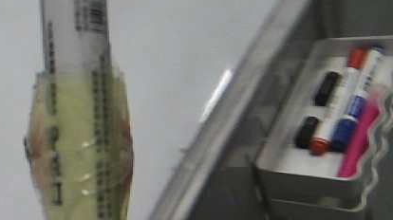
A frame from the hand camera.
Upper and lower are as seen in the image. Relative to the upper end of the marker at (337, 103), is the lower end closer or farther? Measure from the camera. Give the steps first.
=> Ends: lower (314, 154); upper (362, 49)
Axis, upper to lower (right, down, forward): (-0.41, 0.66, -0.63)
Result: Closer
